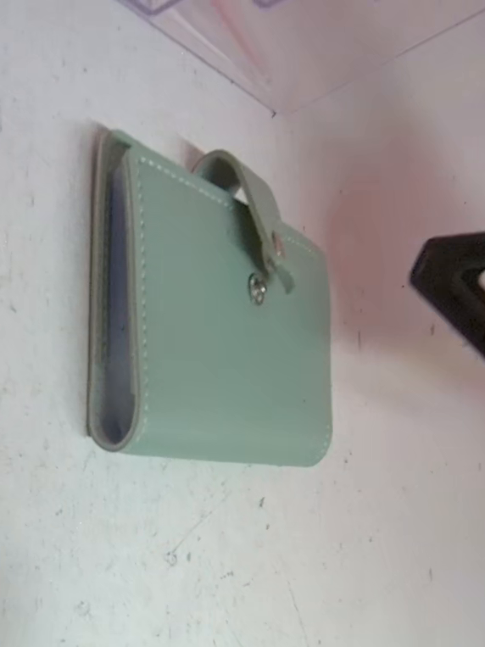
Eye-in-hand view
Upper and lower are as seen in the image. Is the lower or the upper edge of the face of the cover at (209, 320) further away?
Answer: upper
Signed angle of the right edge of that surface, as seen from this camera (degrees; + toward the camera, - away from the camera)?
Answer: -57
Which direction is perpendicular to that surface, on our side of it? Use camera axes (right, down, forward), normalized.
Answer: x=0.85, y=-0.18, z=-0.49
